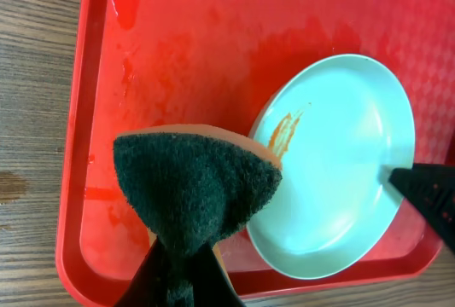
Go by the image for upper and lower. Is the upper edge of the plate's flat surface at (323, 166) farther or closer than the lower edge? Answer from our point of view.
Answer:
Closer.
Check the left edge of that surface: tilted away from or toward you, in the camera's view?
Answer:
Toward.
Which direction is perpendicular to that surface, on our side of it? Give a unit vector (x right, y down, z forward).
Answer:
[0.45, 0.19, -0.87]
